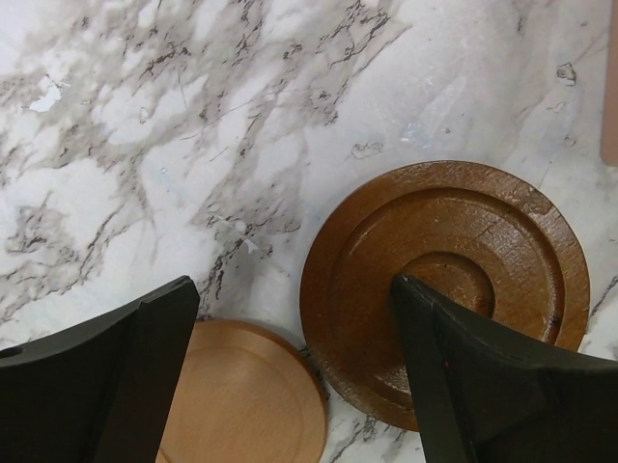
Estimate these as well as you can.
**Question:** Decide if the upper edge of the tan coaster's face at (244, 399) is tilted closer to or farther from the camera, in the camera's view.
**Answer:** closer

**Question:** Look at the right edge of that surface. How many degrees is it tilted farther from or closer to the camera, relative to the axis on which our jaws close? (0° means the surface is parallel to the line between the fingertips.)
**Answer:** 5 degrees closer

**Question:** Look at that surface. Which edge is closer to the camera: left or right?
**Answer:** right

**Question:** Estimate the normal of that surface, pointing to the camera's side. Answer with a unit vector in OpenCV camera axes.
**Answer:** x=-0.09, y=0.13, z=-0.99

